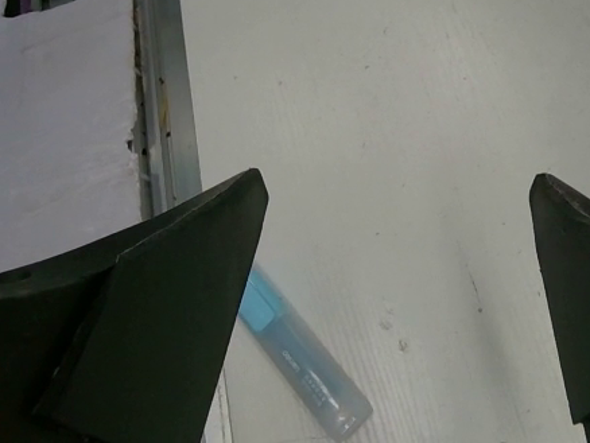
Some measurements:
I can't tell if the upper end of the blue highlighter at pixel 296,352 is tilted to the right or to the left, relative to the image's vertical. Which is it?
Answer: To the left.
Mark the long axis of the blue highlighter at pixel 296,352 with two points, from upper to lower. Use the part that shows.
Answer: 241,278 and 355,429
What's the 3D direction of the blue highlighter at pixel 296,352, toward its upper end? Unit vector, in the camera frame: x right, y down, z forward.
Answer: x=-0.60, y=-0.74, z=0.30
